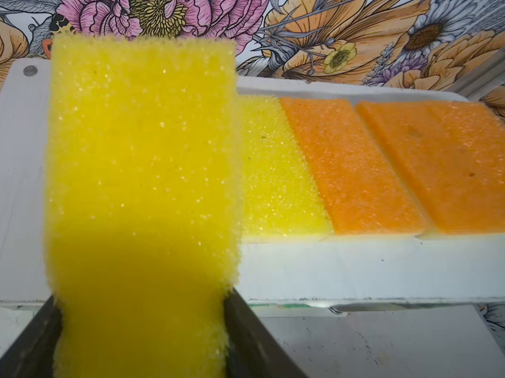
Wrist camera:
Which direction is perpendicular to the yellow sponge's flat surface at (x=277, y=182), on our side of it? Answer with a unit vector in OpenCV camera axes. x=0.43, y=-0.43, z=-0.79
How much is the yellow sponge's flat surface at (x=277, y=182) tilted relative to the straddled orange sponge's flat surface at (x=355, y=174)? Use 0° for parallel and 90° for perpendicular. 2 degrees.
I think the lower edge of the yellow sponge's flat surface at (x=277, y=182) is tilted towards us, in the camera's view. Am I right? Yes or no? Yes.
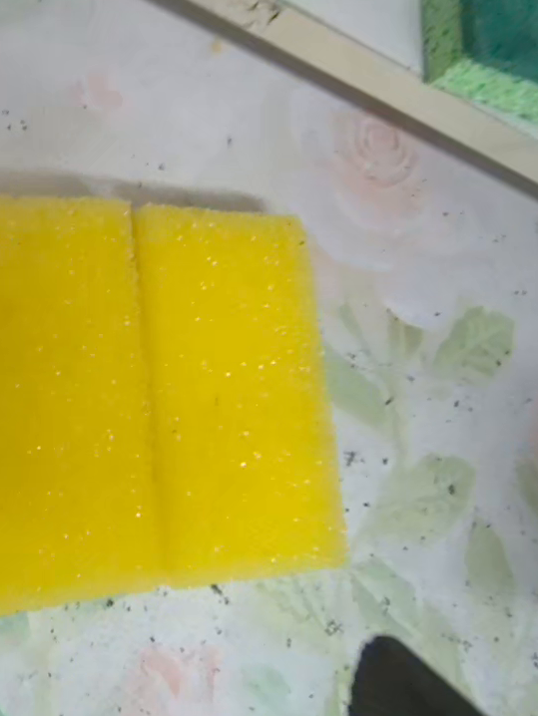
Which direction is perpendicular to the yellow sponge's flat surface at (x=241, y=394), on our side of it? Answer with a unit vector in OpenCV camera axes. x=0.61, y=-0.14, z=-0.78
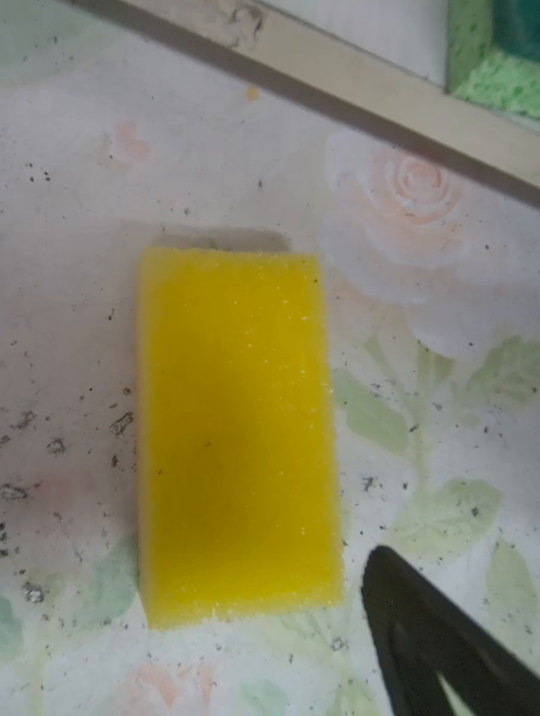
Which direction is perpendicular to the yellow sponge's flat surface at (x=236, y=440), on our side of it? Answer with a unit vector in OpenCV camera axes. x=0.41, y=-0.10, z=-0.91
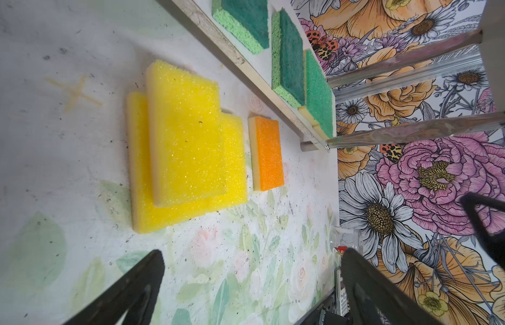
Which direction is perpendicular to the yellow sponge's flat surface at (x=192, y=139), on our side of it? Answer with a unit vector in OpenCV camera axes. x=0.76, y=-0.08, z=-0.64
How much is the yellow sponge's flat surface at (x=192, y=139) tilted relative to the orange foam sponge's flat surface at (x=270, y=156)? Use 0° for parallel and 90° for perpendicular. 1 degree.
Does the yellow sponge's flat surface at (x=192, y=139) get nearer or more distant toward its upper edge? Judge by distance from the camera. More distant.
